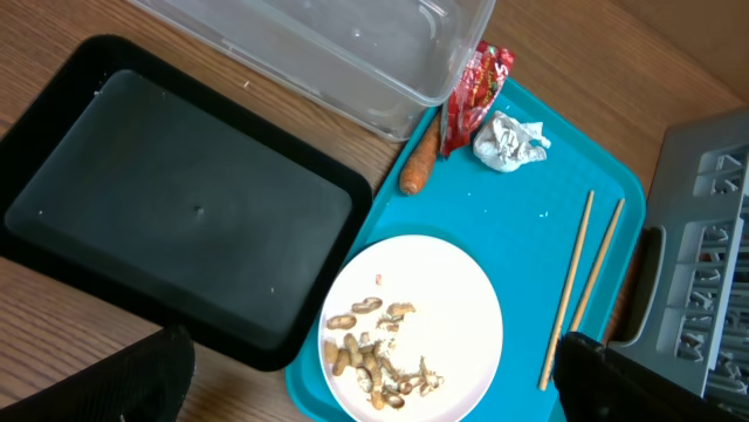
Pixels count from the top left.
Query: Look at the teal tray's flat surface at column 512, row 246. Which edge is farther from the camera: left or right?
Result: Right
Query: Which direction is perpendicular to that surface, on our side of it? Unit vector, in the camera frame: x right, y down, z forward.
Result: (0.27, -0.13, -0.95)
